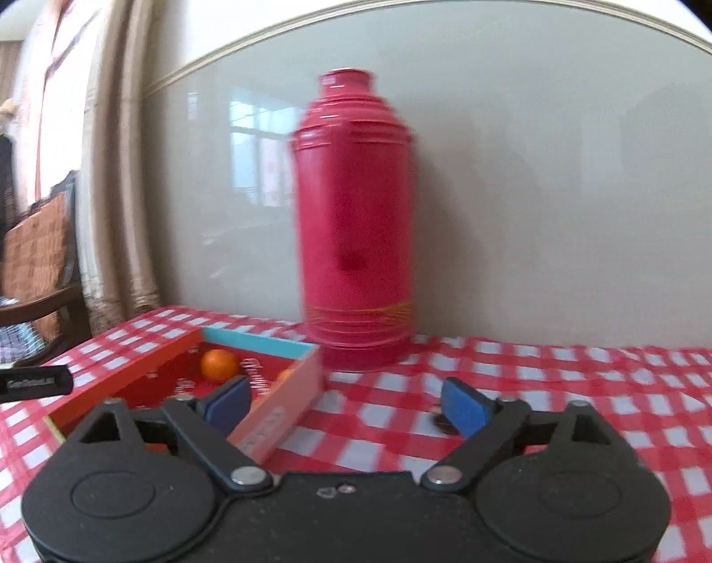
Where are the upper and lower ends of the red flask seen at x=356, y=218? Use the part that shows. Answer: x=349, y=68 and x=361, y=370
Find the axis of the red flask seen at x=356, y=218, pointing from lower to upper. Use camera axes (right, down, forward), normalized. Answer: (-0.04, -0.97, -0.26)
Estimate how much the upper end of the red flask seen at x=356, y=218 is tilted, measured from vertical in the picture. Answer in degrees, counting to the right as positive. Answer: -2
